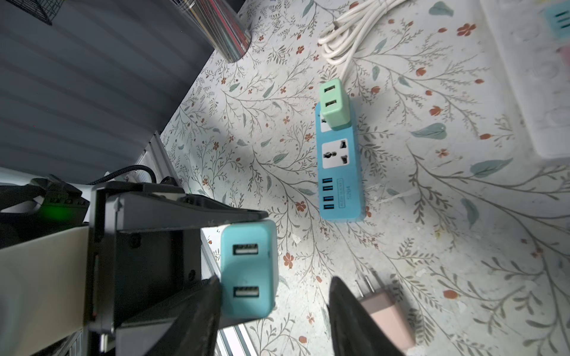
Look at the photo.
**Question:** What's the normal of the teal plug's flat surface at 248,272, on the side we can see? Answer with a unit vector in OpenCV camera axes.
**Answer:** [-0.04, -0.12, -0.99]

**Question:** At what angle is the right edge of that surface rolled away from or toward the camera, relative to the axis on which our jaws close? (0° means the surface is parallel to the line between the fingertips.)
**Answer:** toward the camera by 6°

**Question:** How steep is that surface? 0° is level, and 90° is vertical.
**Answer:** 29°

